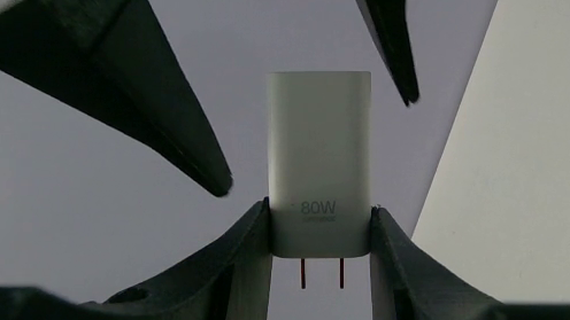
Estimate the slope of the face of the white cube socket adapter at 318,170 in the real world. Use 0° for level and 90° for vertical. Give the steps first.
Normal (right, down, forward): (-0.08, 0.12, -0.99)
Up: (-0.97, -0.25, 0.01)
Result: 88 deg
